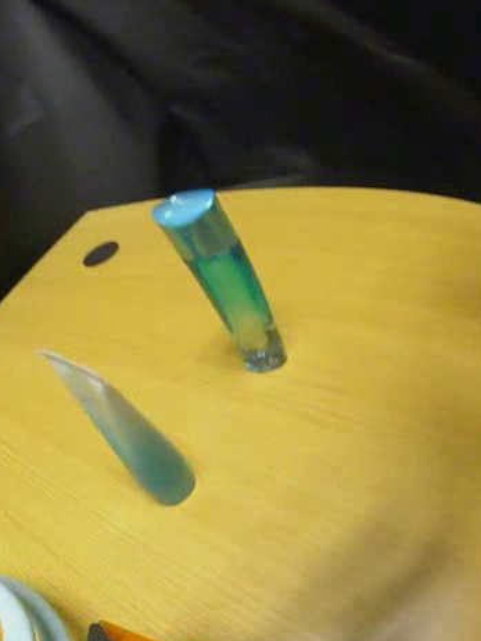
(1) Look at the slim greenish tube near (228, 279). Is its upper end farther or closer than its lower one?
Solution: Closer.
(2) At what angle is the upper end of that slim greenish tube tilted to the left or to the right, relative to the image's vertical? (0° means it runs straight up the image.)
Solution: 28 deg left.
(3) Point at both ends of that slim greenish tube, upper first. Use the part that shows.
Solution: (176, 194) and (269, 369)
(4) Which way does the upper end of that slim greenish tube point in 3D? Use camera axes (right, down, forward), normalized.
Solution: x=-0.27, y=-0.66, z=-0.70
